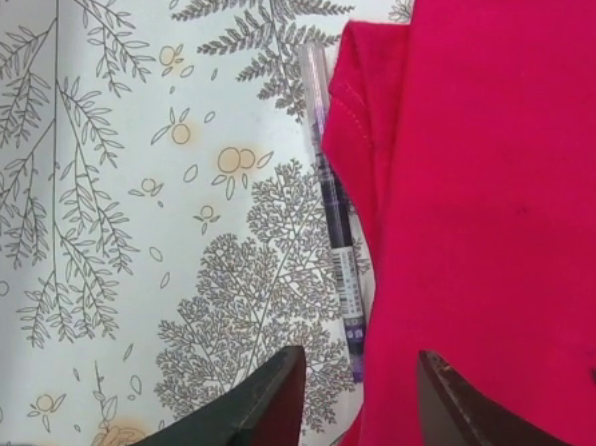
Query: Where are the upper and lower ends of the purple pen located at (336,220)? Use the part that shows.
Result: (303,44) and (366,381)
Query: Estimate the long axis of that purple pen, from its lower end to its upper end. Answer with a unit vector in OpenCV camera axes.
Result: (-0.17, -0.97, 0.15)
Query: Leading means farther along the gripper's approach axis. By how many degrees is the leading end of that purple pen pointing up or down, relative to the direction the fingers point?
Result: Up by 41 degrees.
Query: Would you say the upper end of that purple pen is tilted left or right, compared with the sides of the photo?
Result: Left.
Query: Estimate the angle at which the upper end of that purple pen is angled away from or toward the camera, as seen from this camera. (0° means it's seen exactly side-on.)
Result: Away by 9 degrees.
